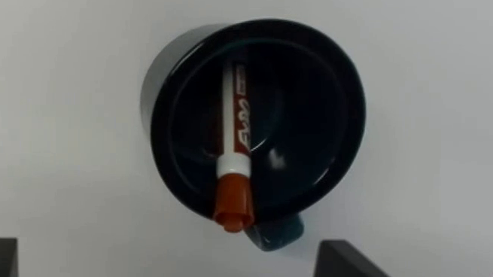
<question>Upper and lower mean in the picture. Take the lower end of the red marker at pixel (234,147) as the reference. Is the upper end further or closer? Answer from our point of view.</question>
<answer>further</answer>
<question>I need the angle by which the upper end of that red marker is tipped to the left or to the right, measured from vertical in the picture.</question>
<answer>0 degrees</answer>
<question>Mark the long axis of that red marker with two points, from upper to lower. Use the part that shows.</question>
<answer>(234,61) and (233,232)</answer>
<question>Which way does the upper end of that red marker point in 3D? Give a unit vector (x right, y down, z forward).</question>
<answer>(-0.02, -0.83, 0.56)</answer>
